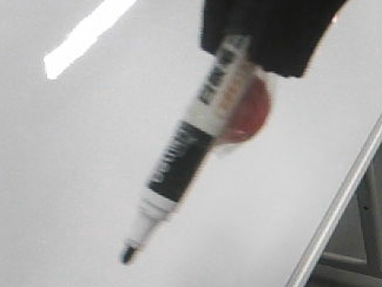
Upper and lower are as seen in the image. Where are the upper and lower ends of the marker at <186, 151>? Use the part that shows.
<251, 39> and <120, 261>
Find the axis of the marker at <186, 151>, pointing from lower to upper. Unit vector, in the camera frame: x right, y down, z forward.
(0.50, -0.83, -0.25)
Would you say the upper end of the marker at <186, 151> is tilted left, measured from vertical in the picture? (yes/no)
No.
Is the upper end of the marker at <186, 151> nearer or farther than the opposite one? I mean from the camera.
Nearer.
